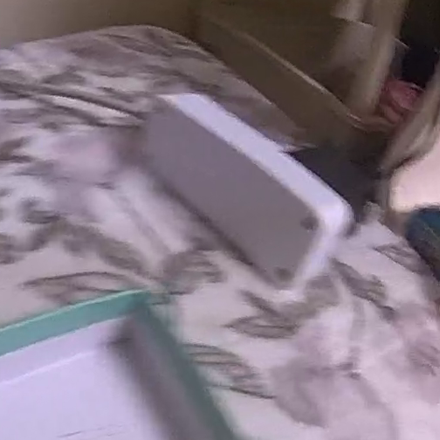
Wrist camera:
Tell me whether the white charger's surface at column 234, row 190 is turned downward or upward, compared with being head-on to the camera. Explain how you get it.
Normal (right, down, forward): x=-0.63, y=0.22, z=-0.74
Result: Down
